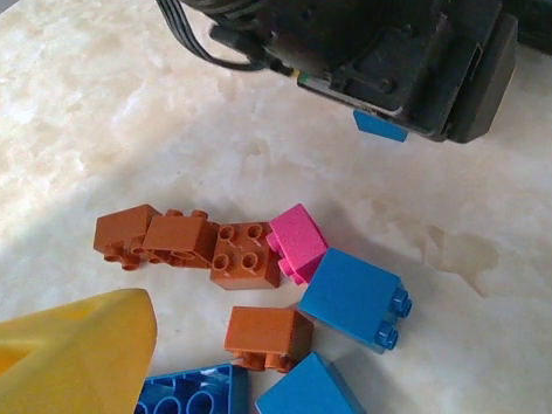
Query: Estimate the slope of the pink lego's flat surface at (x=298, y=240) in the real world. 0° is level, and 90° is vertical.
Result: 1 degree
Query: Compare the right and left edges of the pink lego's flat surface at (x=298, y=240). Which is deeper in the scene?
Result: left
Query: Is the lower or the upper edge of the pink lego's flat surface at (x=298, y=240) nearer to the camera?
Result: lower
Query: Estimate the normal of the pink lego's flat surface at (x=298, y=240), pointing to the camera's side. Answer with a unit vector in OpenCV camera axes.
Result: [-0.34, -0.43, -0.84]
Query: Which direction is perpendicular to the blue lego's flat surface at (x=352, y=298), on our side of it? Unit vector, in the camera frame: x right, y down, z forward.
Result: [-0.35, -0.43, -0.83]
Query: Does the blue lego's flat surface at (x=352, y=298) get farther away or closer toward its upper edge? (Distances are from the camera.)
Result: farther away
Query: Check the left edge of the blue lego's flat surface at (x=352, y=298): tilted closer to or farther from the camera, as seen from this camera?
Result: farther
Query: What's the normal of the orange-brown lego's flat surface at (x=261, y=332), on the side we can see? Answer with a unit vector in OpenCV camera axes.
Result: [-0.34, -0.42, -0.84]
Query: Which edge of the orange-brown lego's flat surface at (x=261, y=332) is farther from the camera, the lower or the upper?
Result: upper
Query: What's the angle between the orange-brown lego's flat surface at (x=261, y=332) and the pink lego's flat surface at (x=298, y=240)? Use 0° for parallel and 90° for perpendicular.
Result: 0 degrees
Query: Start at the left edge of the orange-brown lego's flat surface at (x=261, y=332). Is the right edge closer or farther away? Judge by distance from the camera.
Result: closer
